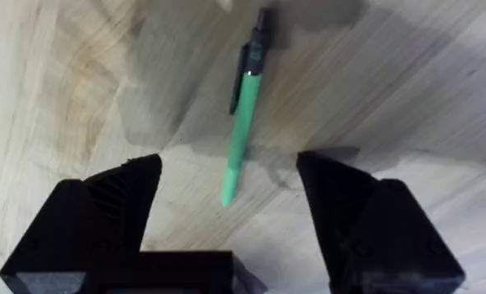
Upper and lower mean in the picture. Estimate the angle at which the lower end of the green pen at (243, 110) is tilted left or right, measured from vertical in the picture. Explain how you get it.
Ends: lower (226, 206); upper (262, 7)
Result: Left by 10°
